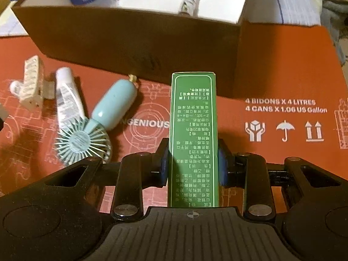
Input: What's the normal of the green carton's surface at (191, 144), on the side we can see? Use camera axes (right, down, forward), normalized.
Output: [-0.09, -0.30, -0.95]
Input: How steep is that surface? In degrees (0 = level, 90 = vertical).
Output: 6 degrees
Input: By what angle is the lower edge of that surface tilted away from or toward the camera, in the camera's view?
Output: 14 degrees toward
